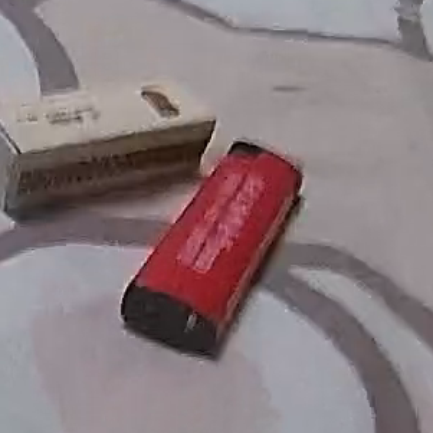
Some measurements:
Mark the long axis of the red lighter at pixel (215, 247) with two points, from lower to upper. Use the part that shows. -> (157, 345) and (273, 149)
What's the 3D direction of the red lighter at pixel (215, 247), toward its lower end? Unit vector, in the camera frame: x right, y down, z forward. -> [-0.28, 0.45, -0.85]
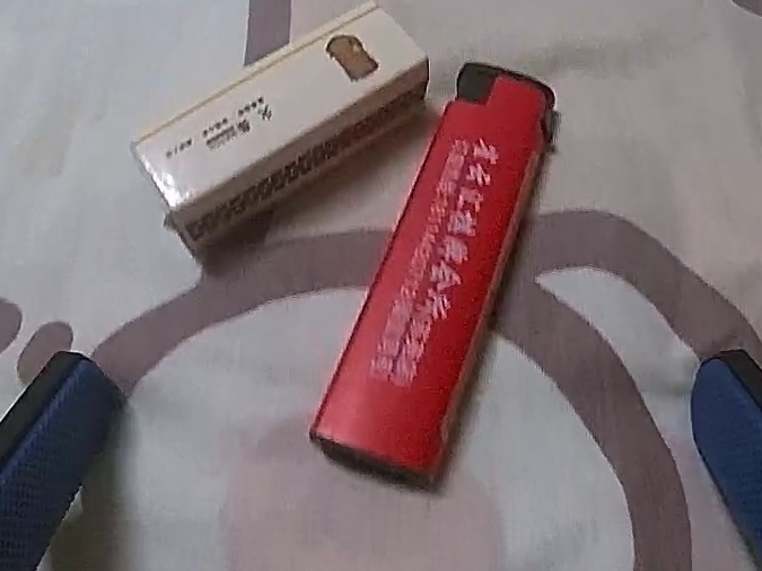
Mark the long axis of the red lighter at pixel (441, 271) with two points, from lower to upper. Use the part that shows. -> (361, 468) and (515, 72)
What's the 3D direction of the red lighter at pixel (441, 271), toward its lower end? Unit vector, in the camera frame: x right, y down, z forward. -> [-0.36, 0.84, -0.40]
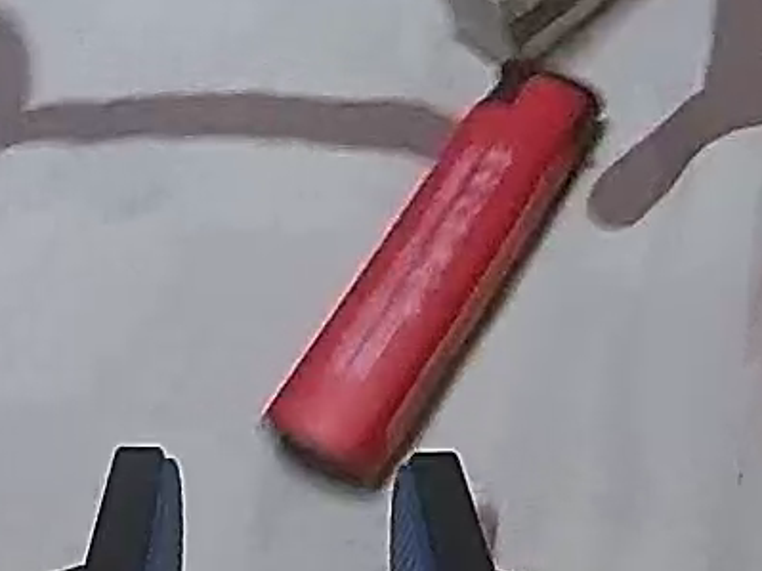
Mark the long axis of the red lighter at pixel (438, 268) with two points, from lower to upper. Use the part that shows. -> (317, 467) and (555, 68)
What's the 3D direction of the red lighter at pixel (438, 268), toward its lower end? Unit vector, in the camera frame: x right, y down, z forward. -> [-0.49, 0.79, -0.38]
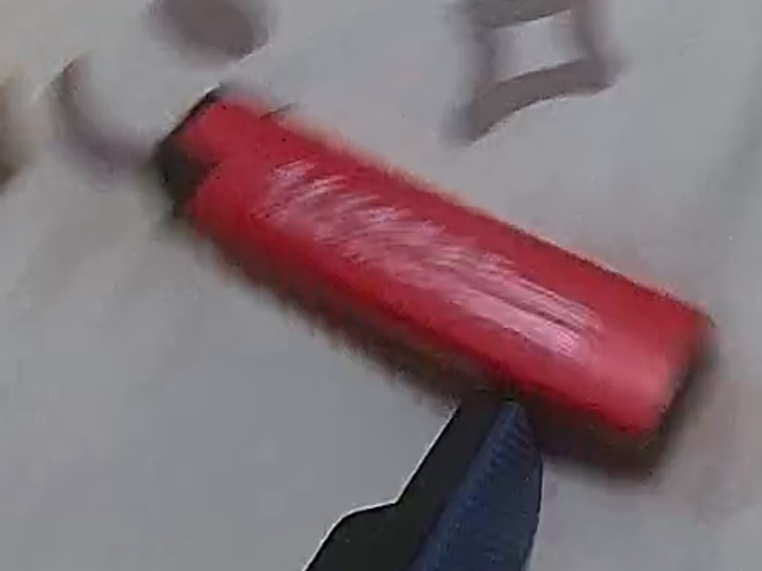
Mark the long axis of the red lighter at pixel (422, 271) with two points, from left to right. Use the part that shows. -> (163, 134) and (690, 393)
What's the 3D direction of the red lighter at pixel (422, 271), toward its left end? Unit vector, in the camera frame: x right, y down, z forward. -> [-0.81, -0.39, 0.44]
